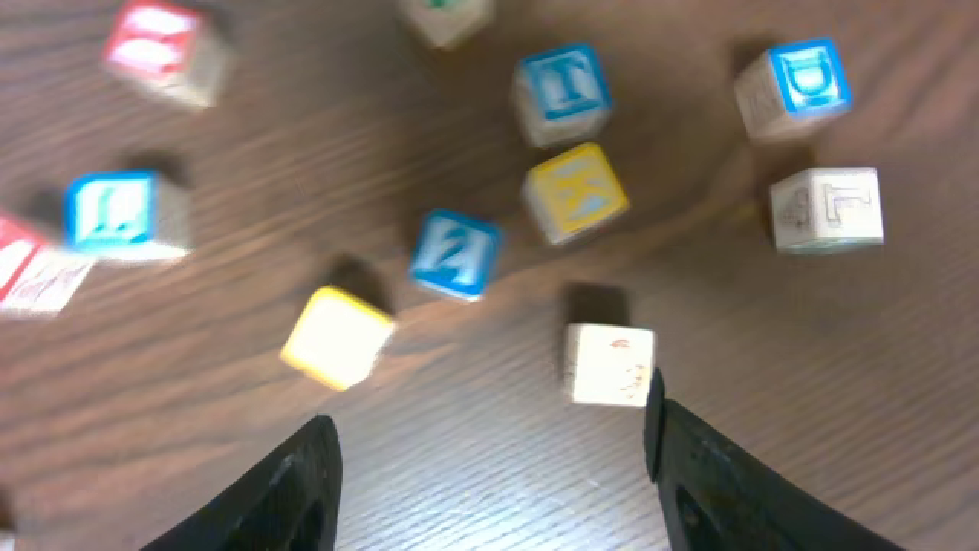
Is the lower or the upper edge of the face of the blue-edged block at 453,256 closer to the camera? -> lower
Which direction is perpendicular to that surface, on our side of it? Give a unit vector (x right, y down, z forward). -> [0.03, -0.13, -0.99]
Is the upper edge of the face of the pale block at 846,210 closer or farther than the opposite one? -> farther
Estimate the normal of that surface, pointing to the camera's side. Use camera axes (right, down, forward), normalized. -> [0.02, -0.07, -1.00]
